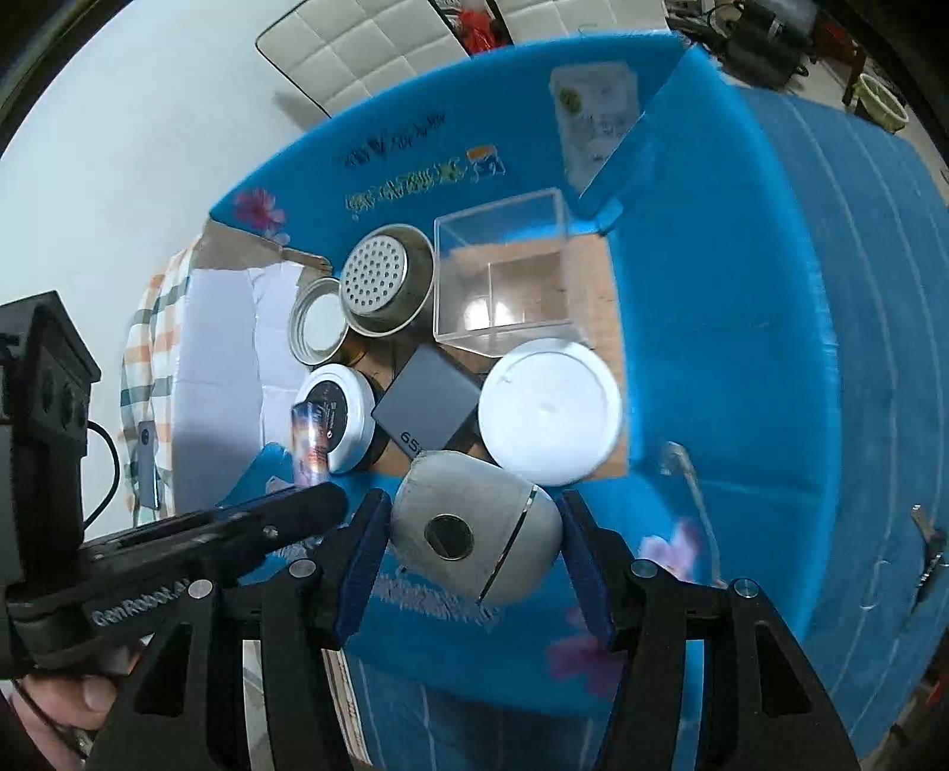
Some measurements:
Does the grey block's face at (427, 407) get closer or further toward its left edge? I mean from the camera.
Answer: Further
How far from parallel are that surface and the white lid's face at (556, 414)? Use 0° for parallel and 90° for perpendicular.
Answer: 4 degrees
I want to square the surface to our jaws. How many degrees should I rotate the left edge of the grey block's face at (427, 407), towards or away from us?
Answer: Turn it 23 degrees towards us
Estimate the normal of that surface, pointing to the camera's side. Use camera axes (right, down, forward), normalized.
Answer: x=-0.37, y=-0.16, z=-0.91
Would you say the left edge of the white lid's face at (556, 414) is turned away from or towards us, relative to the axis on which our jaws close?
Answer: Away
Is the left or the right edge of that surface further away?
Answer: Left
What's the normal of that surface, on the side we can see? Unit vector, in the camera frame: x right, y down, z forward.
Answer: x=-0.43, y=-0.11, z=-0.90
